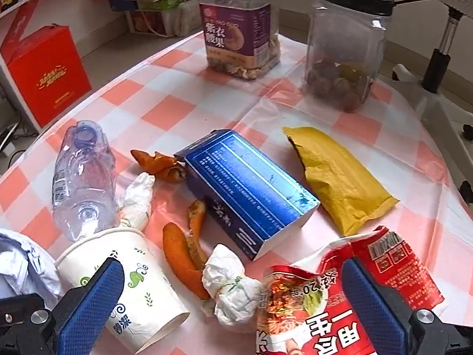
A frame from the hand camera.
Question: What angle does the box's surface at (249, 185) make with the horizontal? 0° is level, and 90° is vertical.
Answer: 1°

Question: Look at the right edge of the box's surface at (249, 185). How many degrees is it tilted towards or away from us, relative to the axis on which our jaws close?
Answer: towards by 4°

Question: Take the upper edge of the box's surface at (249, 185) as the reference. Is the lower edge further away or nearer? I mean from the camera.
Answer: nearer

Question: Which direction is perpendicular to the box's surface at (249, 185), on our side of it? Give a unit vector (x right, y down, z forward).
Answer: (-0.06, -0.59, -0.80)

